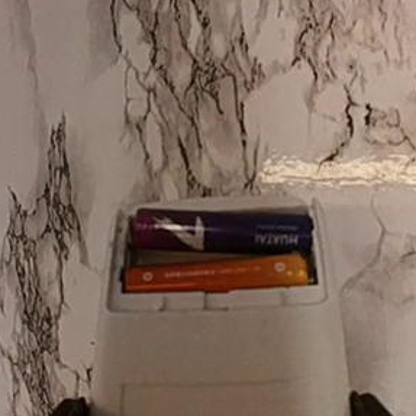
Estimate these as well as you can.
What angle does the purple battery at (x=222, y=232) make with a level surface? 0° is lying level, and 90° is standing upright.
31 degrees
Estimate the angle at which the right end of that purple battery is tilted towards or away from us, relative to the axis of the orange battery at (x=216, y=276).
3 degrees away
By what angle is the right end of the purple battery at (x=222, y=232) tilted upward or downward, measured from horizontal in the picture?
2 degrees down
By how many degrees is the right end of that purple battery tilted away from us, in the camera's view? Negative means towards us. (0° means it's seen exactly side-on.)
0
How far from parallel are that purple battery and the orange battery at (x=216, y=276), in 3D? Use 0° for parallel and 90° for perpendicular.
7 degrees
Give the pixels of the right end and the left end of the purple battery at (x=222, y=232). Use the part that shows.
(x=312, y=235) and (x=132, y=228)
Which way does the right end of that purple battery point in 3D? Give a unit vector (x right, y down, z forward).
x=1.00, y=0.04, z=-0.03
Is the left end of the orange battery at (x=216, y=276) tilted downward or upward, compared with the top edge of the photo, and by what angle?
3 degrees down
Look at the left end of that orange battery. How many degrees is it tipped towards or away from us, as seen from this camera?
4 degrees away
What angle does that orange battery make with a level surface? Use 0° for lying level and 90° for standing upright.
28 degrees
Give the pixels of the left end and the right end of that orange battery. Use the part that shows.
(x=124, y=280) and (x=308, y=270)
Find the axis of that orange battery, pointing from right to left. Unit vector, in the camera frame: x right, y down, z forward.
x=-0.99, y=0.06, z=0.08
